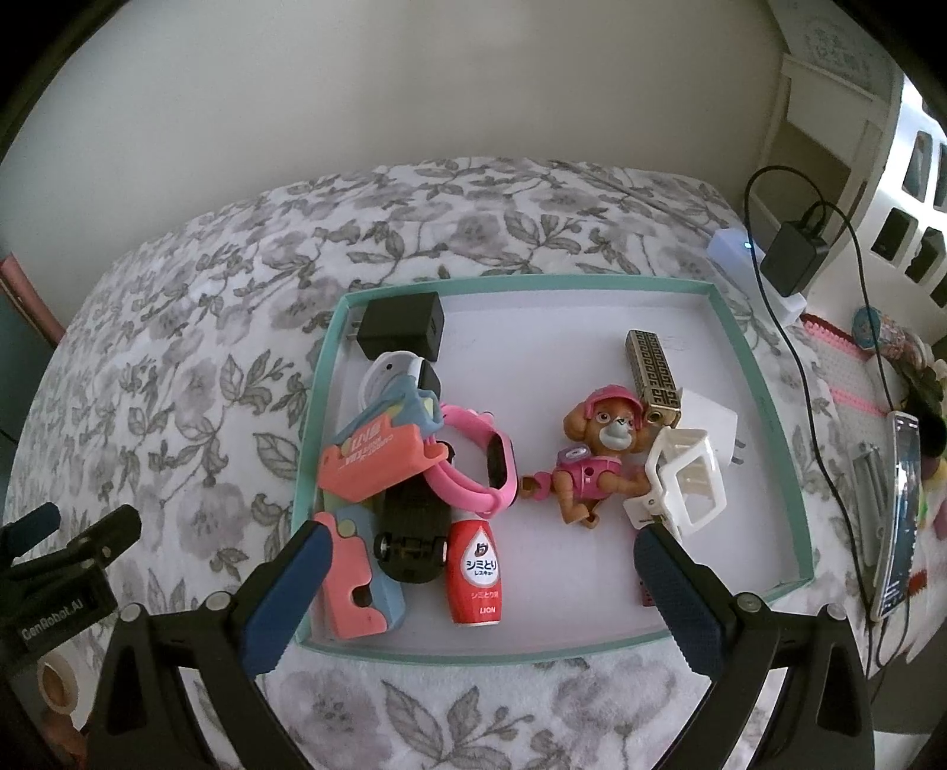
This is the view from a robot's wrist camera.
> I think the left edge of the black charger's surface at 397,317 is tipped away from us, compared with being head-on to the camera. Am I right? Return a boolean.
true
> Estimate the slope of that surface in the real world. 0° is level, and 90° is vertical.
5°
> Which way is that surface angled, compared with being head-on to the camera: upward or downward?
upward
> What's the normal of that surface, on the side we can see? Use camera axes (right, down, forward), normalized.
(-0.16, -0.52, -0.84)
